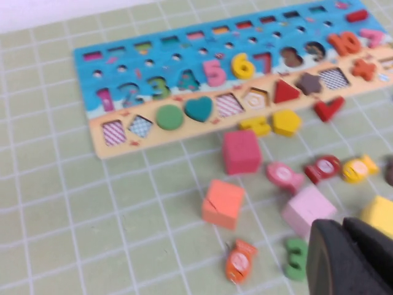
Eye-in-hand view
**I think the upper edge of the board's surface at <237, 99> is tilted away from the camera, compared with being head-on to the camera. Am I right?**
yes

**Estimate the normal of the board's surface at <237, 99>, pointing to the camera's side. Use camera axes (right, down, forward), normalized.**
[0.03, -0.53, -0.85]

